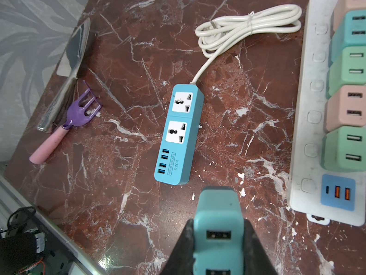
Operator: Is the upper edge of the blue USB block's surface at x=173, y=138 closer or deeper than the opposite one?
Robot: Deeper
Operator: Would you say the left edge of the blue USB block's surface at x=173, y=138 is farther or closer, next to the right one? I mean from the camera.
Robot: Farther
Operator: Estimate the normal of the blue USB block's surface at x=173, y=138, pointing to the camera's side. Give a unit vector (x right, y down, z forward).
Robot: (-0.45, -0.20, -0.87)
